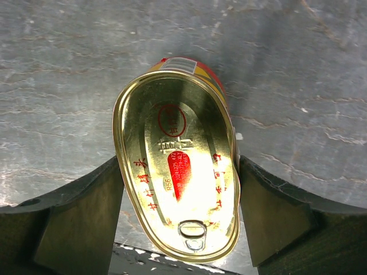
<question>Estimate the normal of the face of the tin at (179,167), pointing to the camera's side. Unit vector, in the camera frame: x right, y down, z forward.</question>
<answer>x=-0.08, y=0.27, z=-0.96</answer>
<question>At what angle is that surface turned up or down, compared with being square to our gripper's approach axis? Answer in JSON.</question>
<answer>{"direction": "up", "degrees": 35}</answer>
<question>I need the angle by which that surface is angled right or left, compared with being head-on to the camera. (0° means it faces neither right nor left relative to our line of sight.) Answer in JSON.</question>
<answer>{"direction": "left", "degrees": 6}</answer>
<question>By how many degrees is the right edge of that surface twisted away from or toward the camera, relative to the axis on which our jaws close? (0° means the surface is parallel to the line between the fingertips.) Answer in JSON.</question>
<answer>{"direction": "toward", "degrees": 5}</answer>
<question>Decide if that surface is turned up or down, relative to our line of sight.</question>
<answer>Down.</answer>
